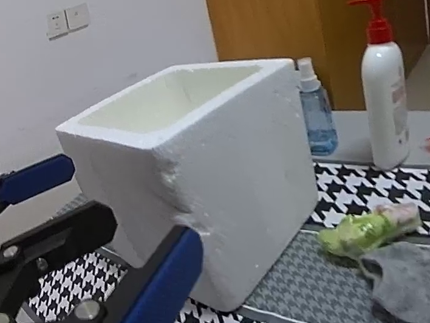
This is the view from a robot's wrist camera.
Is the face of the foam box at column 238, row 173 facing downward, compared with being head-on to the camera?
yes

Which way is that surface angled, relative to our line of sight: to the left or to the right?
to the right

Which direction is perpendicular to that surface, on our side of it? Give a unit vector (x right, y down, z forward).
x=0.71, y=0.11, z=-0.70

